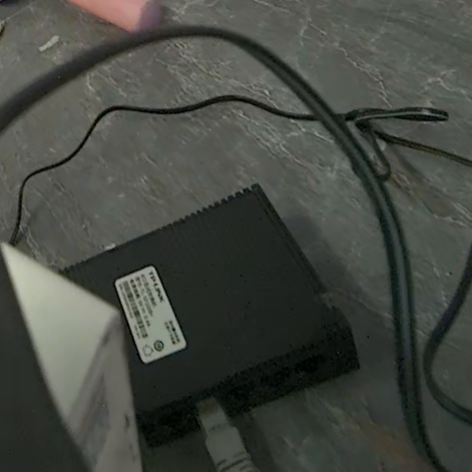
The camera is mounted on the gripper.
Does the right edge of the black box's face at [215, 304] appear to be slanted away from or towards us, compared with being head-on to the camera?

towards us

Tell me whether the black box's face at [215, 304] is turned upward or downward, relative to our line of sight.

upward

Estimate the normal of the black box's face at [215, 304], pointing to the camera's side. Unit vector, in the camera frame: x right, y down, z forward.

x=-0.18, y=-0.54, z=-0.82

